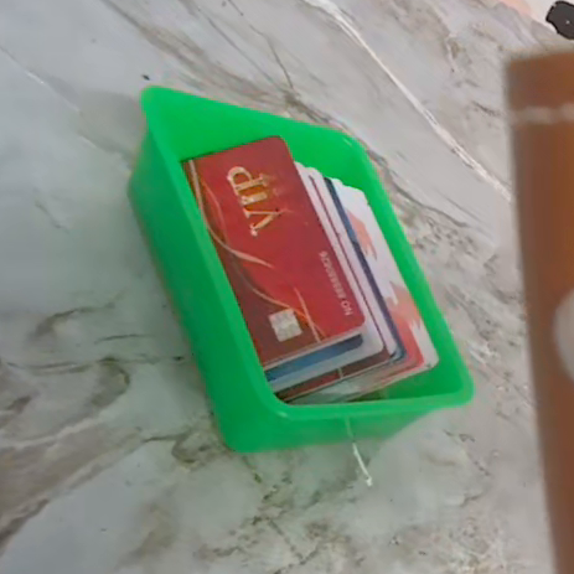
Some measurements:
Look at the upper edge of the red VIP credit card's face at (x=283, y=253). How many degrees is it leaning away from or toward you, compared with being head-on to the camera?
Away by 31 degrees
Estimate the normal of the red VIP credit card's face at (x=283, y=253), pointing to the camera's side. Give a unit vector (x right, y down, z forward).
x=-0.14, y=-0.48, z=-0.87
